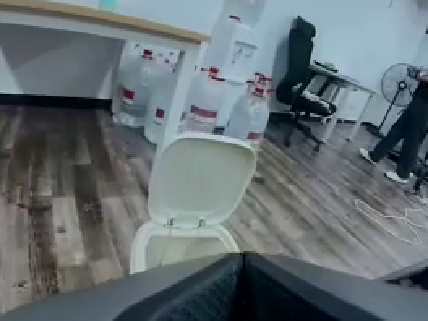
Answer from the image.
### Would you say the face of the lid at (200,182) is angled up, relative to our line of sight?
no

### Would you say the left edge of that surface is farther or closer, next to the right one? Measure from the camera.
closer

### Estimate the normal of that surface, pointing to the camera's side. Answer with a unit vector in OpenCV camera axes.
[0.17, 0.62, -0.77]

